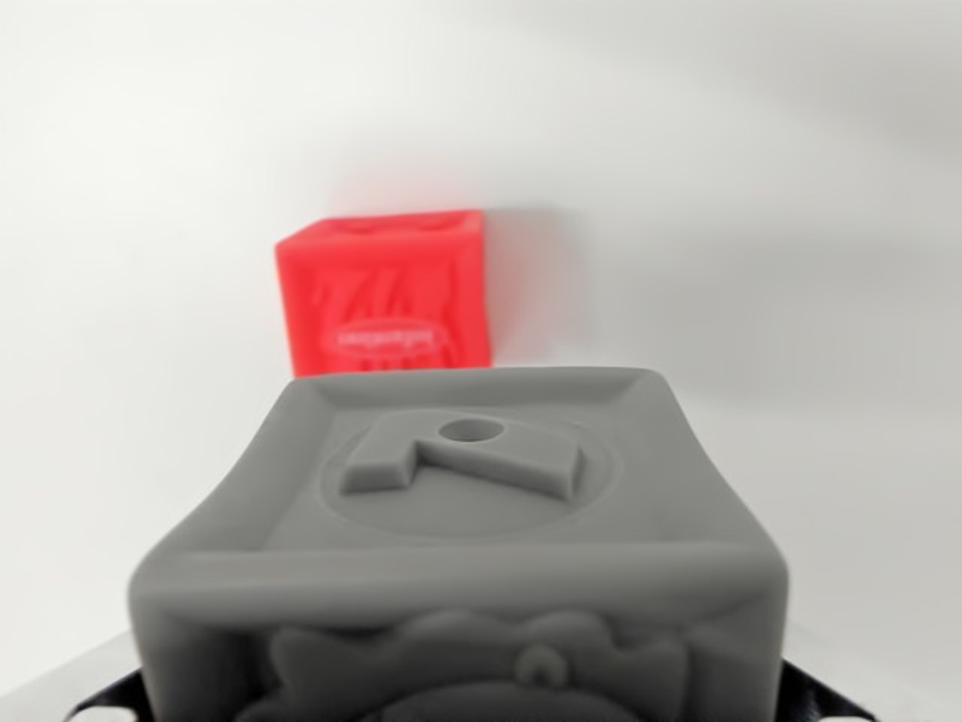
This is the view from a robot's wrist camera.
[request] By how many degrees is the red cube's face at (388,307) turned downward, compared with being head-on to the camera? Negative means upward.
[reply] 10
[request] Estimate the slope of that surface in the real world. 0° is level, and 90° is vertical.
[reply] 2 deg
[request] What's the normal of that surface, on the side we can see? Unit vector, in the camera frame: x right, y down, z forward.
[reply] [-0.02, 0.23, -0.97]
